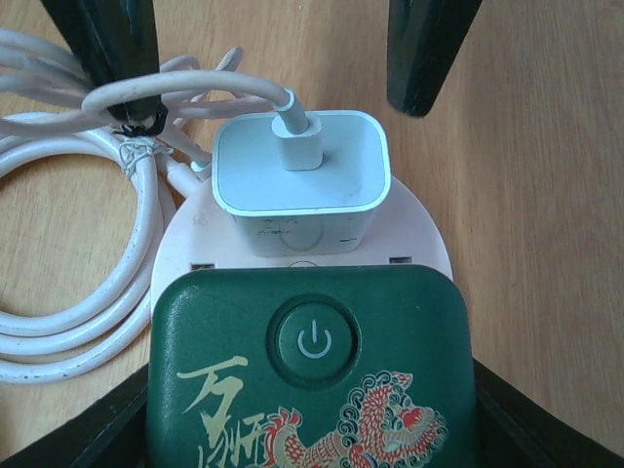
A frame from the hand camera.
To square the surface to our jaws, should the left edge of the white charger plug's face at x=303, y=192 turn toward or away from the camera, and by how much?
Turn it 2° away from the camera
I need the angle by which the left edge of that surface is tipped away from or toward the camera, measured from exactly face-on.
1° toward
